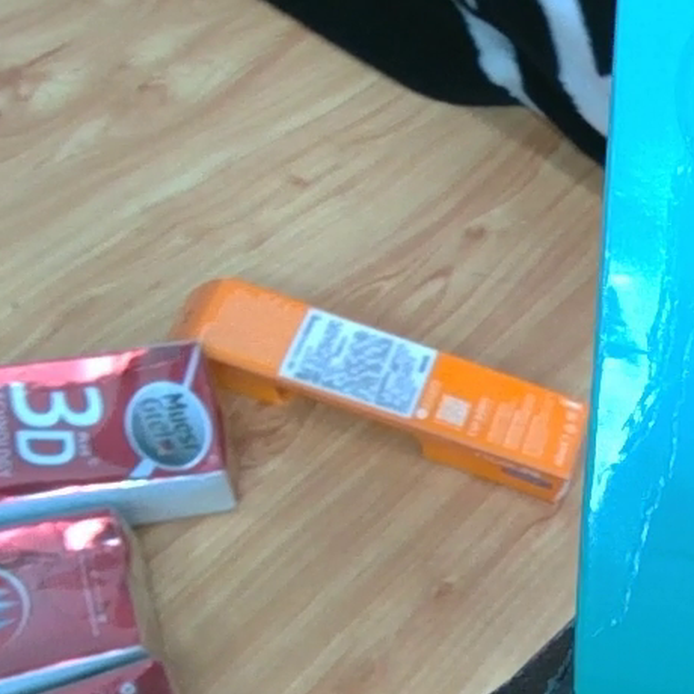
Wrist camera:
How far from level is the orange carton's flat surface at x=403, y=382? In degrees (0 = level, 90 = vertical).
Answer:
2 degrees.
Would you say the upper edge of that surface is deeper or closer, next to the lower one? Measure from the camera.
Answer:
Deeper.
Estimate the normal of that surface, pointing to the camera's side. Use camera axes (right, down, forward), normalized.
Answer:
x=-0.04, y=-0.46, z=-0.89
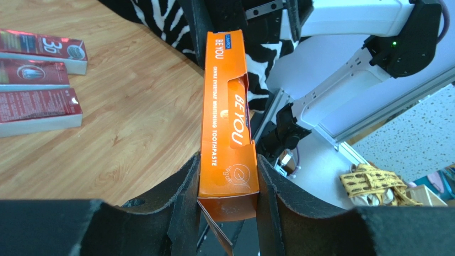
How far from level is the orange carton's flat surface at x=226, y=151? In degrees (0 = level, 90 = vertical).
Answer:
34 degrees.
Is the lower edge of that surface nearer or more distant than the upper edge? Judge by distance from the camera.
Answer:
Nearer.
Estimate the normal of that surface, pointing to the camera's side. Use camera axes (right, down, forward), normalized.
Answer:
x=-0.05, y=-0.62, z=-0.78
